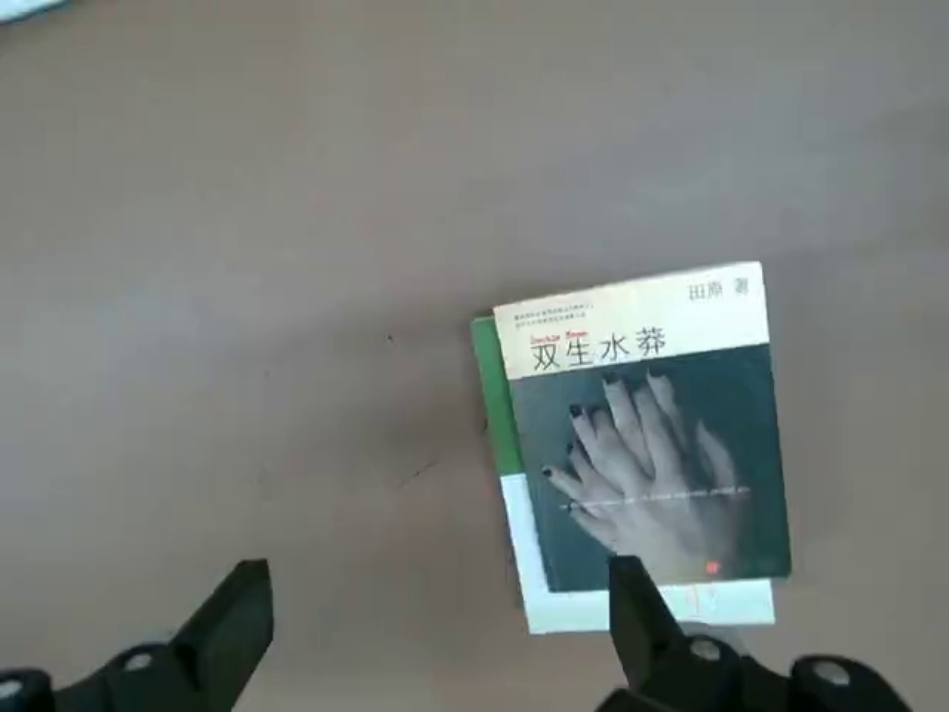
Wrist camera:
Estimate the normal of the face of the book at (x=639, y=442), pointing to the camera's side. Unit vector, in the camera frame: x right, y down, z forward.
[-0.21, 0.21, -0.96]

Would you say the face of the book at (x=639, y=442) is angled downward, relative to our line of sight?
yes

